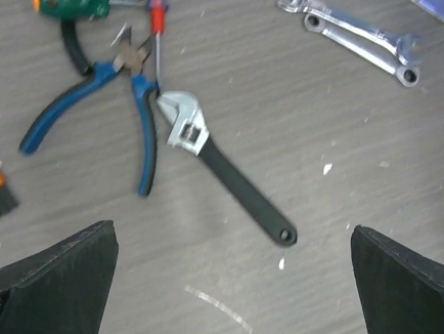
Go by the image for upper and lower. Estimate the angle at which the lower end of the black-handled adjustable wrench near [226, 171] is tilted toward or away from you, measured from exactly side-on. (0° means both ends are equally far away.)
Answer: away by 5 degrees
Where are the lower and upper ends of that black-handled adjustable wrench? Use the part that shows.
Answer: [292, 245] and [159, 96]
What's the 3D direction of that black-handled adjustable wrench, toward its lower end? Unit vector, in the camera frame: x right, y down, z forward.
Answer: [0.67, 0.74, 0.07]
